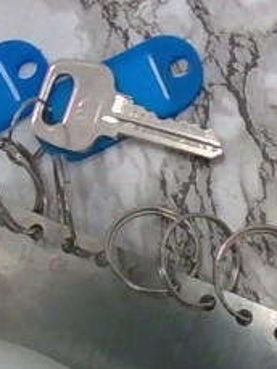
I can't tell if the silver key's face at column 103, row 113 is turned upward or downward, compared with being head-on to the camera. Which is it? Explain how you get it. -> Normal (right, down, forward): x=-0.34, y=-0.33, z=-0.88
Result: Up
